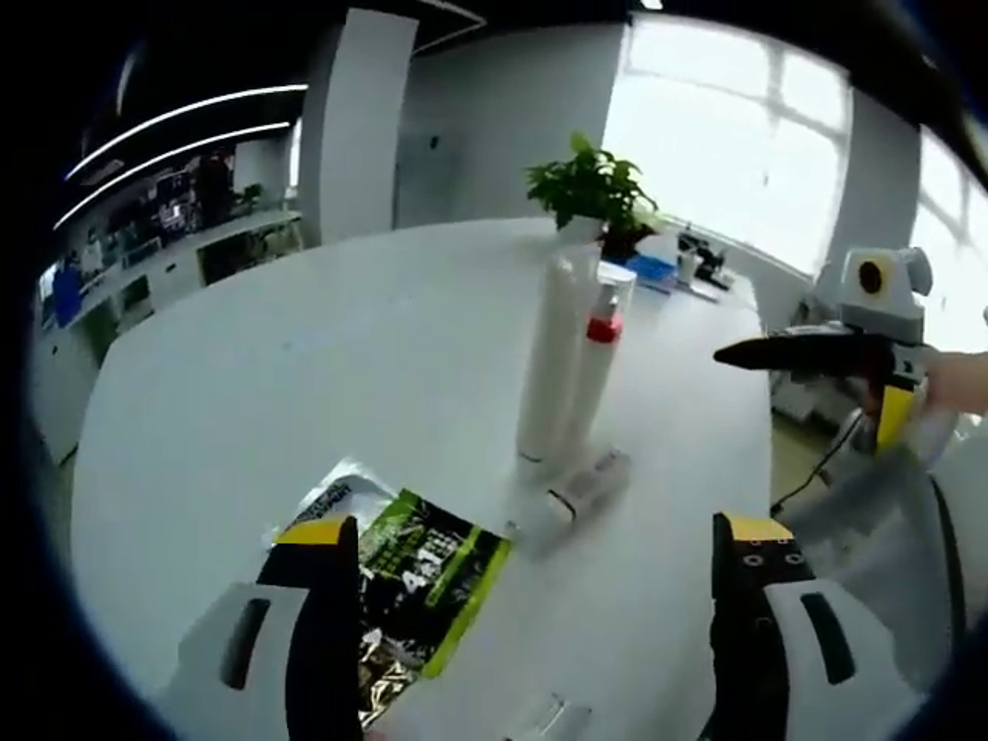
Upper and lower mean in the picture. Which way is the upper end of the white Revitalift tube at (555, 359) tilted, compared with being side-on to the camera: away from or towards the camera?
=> towards
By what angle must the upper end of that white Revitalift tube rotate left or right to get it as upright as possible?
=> turn it 2° right
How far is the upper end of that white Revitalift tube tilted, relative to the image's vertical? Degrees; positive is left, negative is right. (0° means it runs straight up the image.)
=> -10
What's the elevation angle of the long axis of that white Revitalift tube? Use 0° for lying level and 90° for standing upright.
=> 88°
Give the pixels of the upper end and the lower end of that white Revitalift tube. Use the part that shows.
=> (575, 241) and (532, 477)
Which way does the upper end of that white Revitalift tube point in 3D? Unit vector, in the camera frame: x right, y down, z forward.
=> (0.05, -0.82, -0.57)
